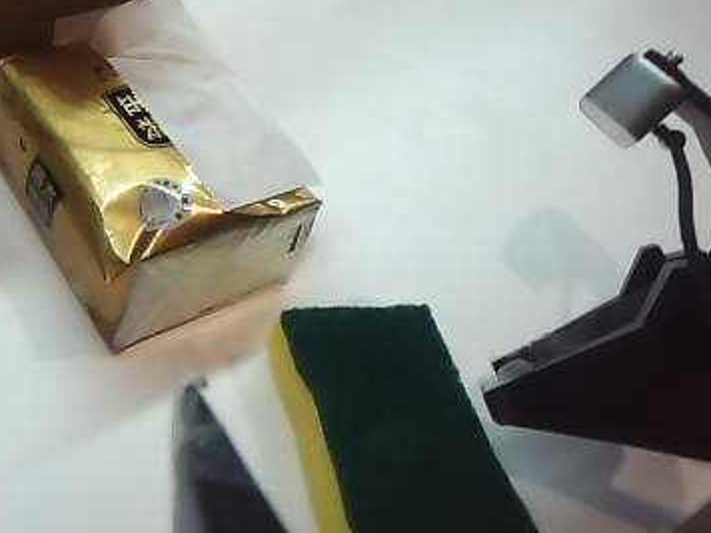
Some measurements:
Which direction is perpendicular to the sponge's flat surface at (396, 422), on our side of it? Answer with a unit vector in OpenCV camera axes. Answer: [0.36, -0.62, -0.70]
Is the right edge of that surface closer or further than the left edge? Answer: further
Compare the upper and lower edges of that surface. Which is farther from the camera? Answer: the upper edge
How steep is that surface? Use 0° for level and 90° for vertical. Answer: 2 degrees
